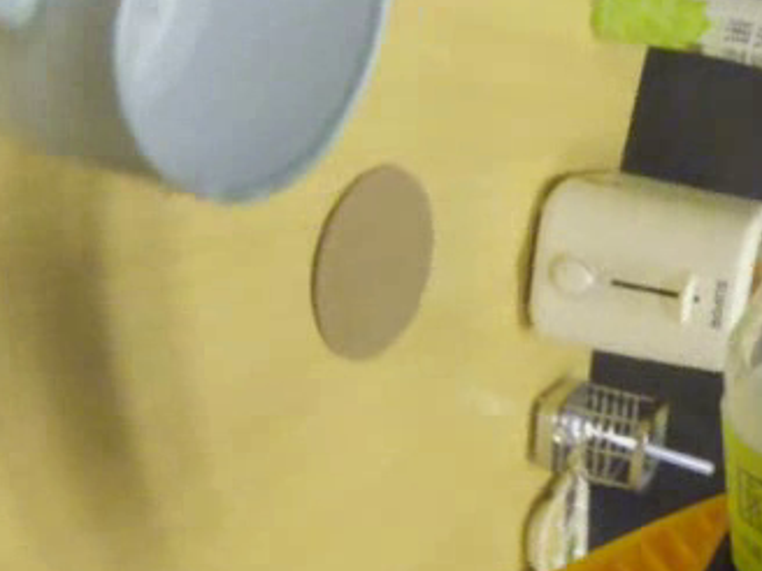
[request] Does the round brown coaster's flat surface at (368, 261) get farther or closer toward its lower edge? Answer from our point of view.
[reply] farther
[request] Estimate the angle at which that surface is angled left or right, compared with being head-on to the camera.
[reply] 55 degrees right
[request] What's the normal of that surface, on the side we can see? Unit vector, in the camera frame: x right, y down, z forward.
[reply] (0.81, 0.21, -0.54)
